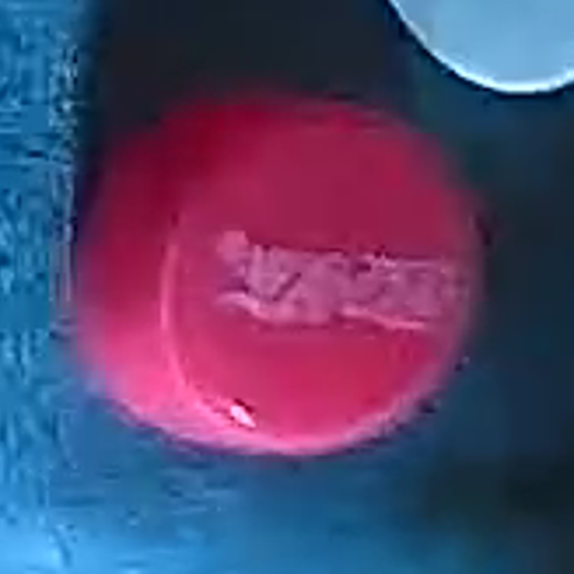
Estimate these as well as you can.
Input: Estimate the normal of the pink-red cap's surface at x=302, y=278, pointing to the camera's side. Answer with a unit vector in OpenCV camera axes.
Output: (0.45, 0.04, -0.89)
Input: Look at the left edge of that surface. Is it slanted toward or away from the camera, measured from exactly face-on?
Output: Toward the camera
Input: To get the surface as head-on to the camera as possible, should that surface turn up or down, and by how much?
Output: Turn it 3° up
